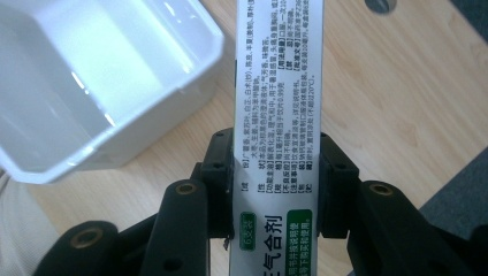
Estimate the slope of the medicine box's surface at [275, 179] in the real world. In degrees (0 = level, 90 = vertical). 8 deg
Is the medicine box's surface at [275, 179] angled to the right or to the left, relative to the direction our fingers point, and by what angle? left by 2 deg
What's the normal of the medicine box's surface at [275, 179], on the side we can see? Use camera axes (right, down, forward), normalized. (-0.02, -0.05, -1.00)
